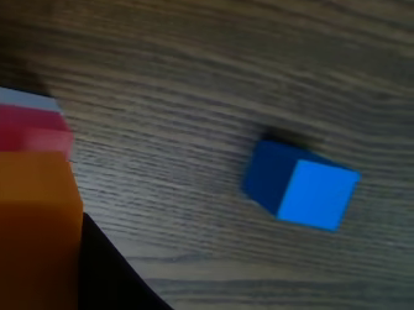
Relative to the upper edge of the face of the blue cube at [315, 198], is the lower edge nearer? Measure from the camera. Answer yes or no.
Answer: no
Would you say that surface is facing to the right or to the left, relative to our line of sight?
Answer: to the right
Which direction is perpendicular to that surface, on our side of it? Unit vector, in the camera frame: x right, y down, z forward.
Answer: (0.40, 0.30, -0.87)
